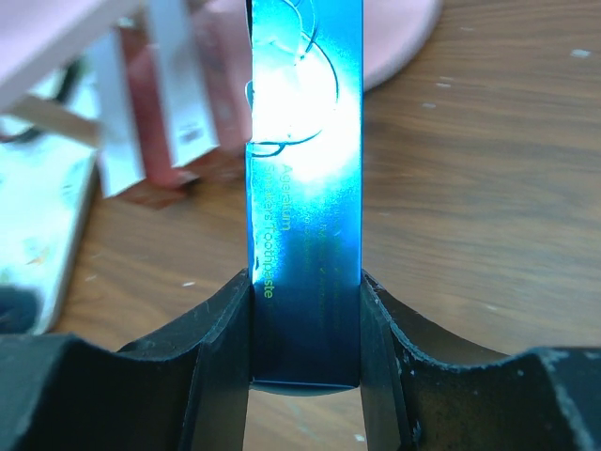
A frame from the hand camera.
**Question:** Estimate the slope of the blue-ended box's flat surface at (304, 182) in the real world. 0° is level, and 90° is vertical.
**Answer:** 23 degrees

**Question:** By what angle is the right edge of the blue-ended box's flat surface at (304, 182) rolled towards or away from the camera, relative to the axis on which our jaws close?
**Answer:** 3 degrees towards

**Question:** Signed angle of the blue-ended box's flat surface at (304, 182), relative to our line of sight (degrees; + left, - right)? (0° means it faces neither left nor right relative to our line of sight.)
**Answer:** 4

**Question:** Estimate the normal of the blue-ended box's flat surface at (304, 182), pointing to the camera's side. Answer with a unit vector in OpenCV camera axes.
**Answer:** [-0.08, 0.00, -1.00]

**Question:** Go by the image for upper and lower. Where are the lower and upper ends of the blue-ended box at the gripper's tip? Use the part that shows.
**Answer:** (307, 392) and (302, 0)

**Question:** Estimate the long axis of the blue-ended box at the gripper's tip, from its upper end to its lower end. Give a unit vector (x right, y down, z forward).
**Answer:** [0.01, 1.00, 0.00]

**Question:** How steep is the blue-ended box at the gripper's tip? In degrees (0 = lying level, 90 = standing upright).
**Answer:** 11 degrees

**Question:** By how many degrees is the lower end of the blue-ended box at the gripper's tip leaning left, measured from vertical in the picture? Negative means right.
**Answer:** -1

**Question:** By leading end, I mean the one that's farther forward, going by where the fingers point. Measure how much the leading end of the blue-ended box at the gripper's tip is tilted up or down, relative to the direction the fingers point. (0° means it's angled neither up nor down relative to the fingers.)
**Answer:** 41 degrees up

